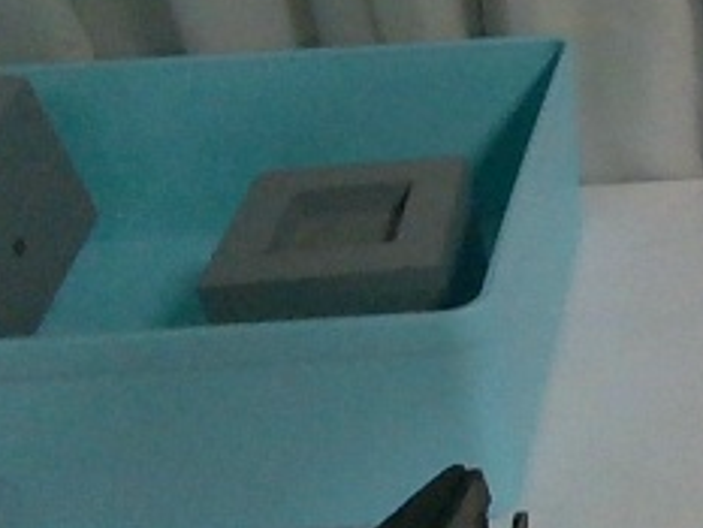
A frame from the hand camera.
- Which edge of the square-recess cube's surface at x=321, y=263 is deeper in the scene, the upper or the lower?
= upper
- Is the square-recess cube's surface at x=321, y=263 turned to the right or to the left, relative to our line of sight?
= left
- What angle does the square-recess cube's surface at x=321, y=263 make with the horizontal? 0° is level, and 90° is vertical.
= 2 deg
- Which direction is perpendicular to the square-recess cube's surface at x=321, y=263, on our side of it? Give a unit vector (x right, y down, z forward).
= [-0.19, -0.82, -0.53]
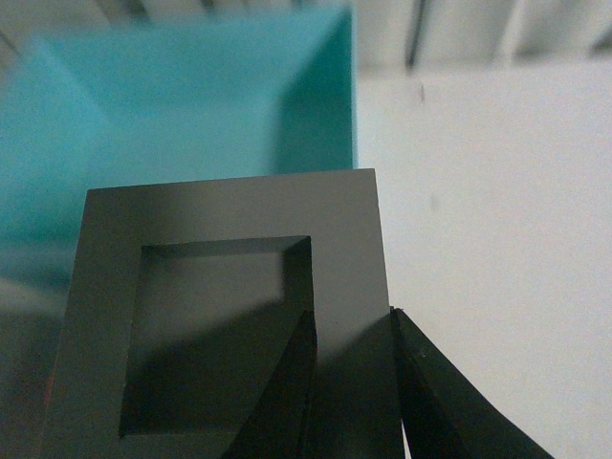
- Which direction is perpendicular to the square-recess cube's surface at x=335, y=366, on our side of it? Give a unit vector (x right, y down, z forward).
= [-0.13, -0.38, -0.92]
